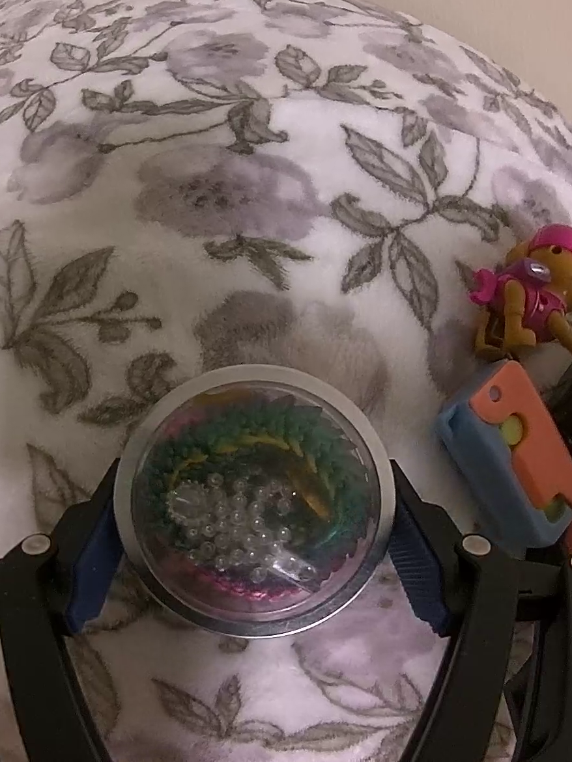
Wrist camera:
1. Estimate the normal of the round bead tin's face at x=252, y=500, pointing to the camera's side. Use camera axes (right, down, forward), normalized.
[0.13, -0.25, -0.96]
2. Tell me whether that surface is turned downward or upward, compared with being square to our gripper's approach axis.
up
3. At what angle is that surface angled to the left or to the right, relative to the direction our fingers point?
2° right
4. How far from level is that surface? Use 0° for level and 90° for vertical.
1°
